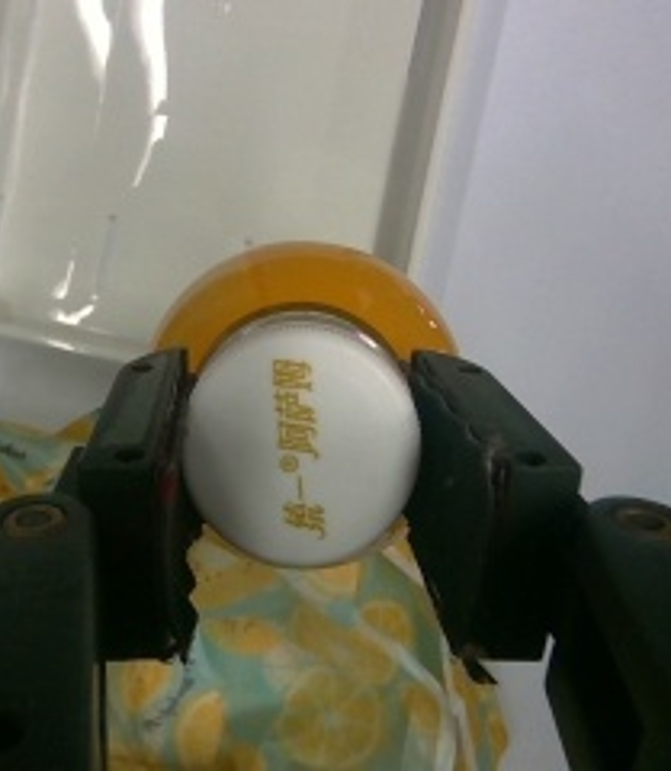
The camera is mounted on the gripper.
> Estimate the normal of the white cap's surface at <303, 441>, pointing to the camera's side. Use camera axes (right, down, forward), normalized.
[0.06, 0.15, -0.99]
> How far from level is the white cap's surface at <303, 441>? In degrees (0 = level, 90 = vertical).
4°
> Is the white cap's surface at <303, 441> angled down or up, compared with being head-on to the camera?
down
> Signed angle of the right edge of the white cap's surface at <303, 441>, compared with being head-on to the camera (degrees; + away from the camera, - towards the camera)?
1
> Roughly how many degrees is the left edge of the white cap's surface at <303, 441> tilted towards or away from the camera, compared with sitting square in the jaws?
away by 5°
